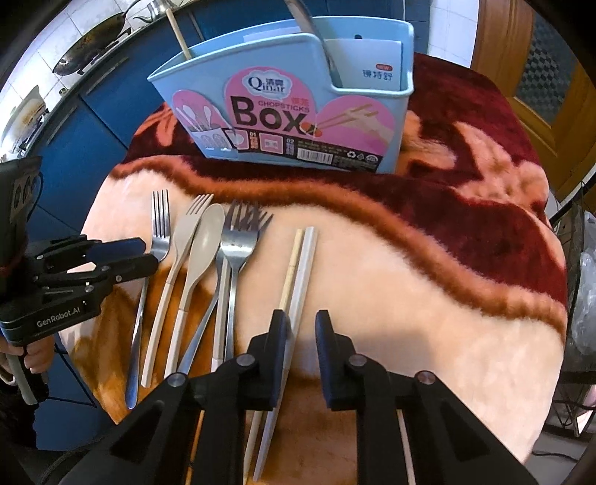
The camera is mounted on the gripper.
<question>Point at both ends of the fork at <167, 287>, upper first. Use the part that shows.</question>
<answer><204, 190> and <147, 387></answer>
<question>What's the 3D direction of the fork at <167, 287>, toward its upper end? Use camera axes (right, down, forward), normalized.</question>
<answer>[0.24, -0.91, 0.33]</answer>
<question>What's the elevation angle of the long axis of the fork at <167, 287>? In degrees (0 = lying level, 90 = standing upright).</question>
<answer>1 degree</answer>
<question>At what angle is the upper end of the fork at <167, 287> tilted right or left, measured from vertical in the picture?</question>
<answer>16 degrees right</answer>
